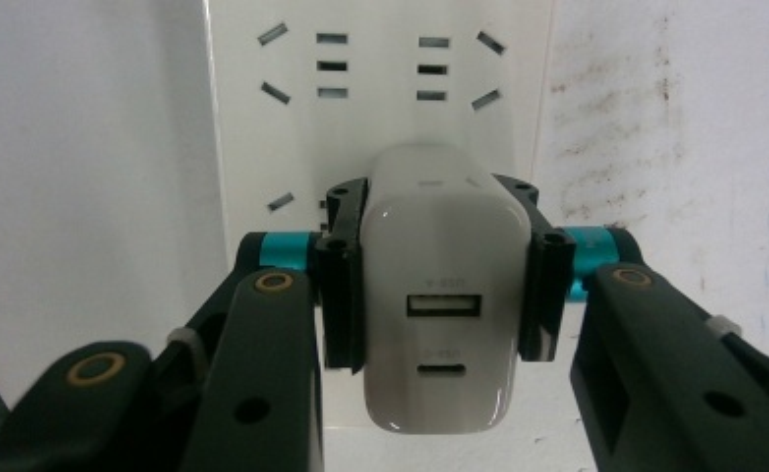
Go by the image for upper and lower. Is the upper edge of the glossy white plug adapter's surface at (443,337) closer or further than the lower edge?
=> Closer.
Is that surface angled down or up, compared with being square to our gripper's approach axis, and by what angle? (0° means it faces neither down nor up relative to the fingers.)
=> Down by 1°.
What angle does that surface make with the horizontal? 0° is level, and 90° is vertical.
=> 2°.
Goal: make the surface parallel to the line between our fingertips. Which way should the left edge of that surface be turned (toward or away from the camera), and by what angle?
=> 0°.
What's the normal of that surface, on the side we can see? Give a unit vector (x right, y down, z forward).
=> (-0.01, 0.32, -0.95)
